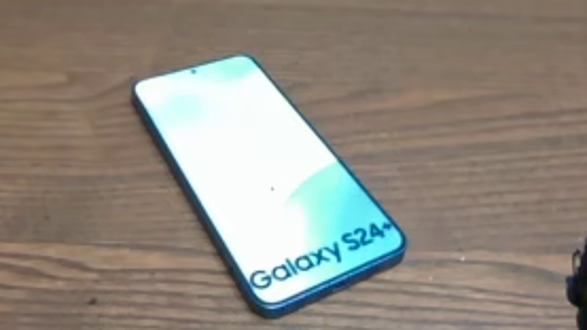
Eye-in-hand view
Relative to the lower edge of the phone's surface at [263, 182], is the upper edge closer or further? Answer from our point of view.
further
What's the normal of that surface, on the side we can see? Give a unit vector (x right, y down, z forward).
[0.08, -0.70, -0.71]
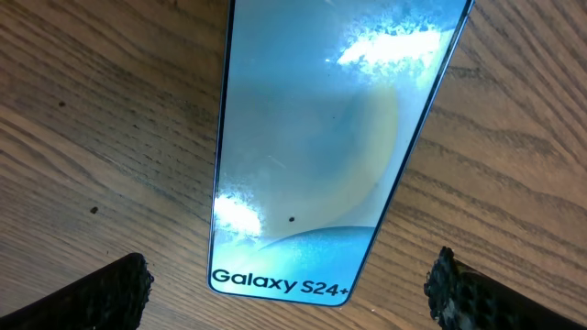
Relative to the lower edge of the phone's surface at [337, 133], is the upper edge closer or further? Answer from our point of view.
closer
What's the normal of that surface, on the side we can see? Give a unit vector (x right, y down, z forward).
[0.05, 0.48, -0.88]
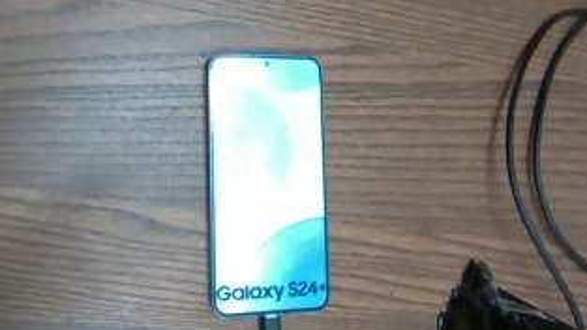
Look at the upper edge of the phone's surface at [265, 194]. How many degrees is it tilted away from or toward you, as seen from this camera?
toward me by 3°
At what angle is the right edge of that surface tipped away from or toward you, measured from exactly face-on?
away from me by 20°
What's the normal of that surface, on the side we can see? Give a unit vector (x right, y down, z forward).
[0.39, 0.00, -0.92]
